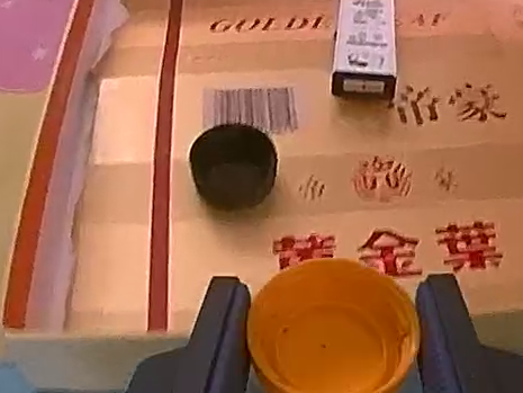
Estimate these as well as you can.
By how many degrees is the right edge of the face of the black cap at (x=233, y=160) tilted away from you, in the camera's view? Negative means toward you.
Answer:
-2
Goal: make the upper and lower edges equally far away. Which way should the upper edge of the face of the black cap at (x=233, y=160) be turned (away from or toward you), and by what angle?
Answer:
Turn it toward me by 33 deg
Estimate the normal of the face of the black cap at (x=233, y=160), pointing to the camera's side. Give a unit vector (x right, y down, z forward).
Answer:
(0.00, -0.49, -0.87)
